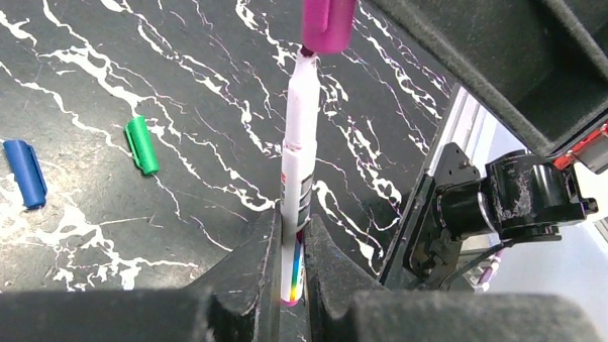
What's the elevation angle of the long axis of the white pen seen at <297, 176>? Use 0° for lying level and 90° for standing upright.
48 degrees
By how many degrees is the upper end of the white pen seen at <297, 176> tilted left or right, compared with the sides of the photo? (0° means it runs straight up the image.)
Right by 4 degrees
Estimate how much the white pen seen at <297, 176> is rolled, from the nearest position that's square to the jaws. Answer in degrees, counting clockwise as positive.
3
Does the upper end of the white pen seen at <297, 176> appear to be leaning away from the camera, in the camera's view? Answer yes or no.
No
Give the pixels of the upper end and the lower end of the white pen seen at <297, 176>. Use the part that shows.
<306, 48> and <288, 305>
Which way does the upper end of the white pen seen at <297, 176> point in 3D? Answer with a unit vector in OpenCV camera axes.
x=0.06, y=-0.75, z=-0.66
